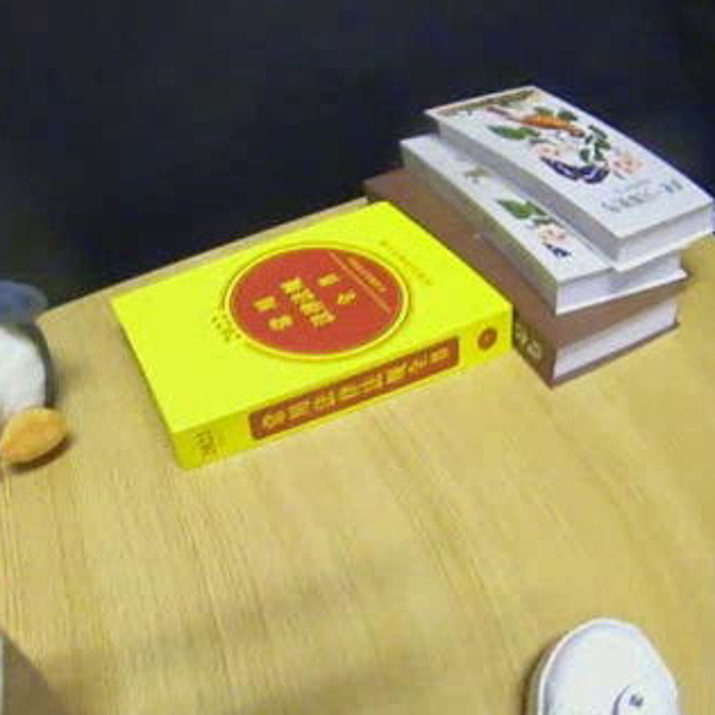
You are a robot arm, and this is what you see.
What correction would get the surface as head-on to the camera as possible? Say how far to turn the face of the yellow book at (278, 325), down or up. Turn it down by 51°
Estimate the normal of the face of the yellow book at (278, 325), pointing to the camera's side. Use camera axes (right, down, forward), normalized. x=-0.07, y=-0.74, z=-0.67
